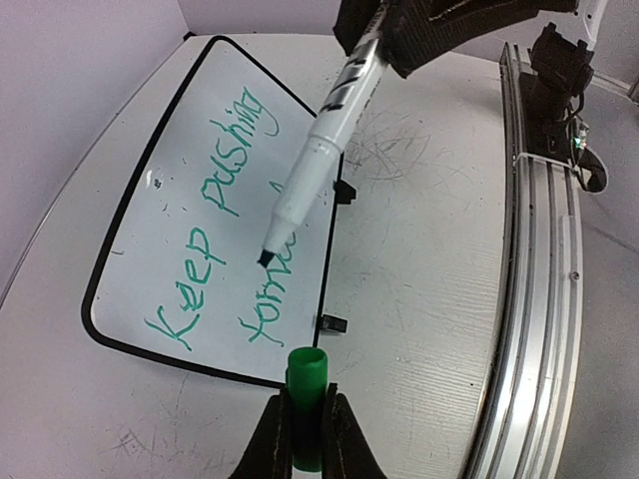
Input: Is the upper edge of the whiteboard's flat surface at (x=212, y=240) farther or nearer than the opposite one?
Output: farther
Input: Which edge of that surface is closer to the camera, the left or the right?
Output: the left edge
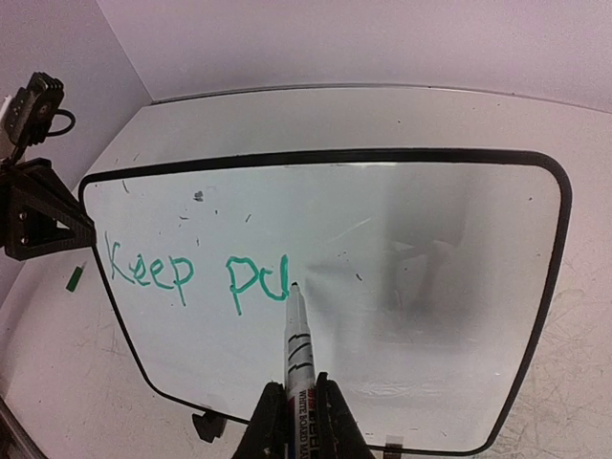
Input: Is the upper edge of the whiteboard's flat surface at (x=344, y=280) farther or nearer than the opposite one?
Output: nearer
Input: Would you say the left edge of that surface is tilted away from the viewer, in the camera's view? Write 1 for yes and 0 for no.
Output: 1
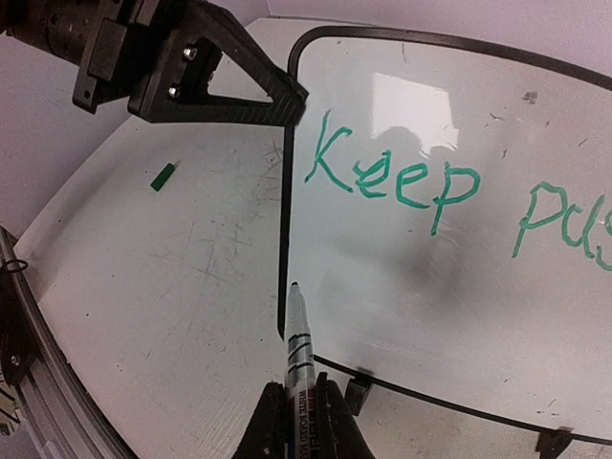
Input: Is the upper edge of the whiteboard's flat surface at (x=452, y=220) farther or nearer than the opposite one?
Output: nearer
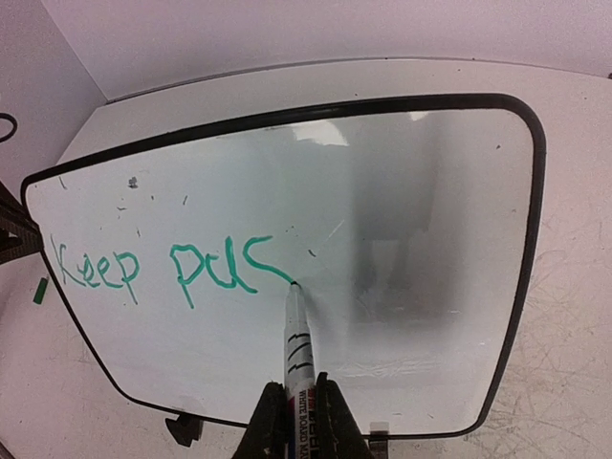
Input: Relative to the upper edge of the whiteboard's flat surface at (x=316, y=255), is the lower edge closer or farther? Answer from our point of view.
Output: farther
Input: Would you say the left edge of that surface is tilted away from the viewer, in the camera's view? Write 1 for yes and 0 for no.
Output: 1
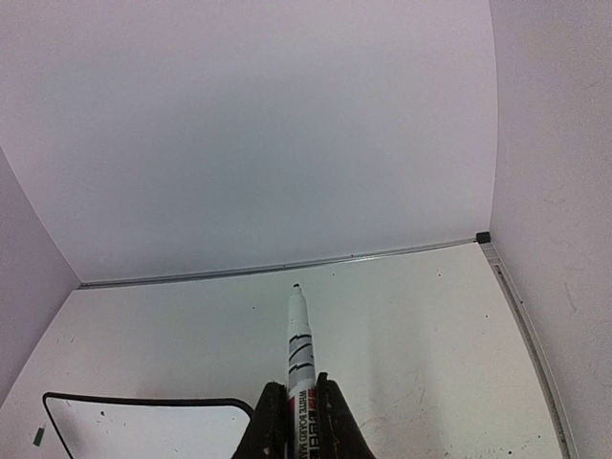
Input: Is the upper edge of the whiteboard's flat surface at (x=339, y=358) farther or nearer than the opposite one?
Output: farther
